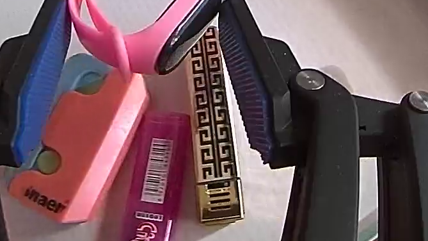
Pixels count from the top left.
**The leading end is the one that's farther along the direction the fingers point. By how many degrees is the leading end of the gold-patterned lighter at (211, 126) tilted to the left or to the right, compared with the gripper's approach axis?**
To the left by 2°.

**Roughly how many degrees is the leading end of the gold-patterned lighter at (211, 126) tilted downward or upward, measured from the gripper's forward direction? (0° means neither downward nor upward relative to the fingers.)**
Upward by 28°.

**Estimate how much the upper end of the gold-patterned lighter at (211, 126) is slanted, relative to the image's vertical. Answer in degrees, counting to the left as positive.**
7

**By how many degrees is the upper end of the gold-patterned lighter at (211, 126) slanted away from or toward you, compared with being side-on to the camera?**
Away from me by 14°.

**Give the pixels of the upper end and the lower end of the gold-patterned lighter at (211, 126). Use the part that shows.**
(198, 28) and (221, 223)

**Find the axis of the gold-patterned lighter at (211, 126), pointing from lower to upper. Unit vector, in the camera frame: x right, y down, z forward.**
x=-0.13, y=-0.96, z=0.25

